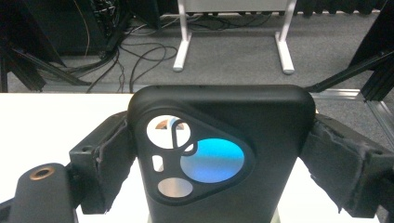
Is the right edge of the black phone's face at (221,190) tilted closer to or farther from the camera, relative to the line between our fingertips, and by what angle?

0°

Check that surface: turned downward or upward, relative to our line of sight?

down

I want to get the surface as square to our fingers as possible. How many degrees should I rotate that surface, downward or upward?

turn it up by 8°

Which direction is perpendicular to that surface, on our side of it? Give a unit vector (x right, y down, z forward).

x=0.00, y=0.43, z=-0.90

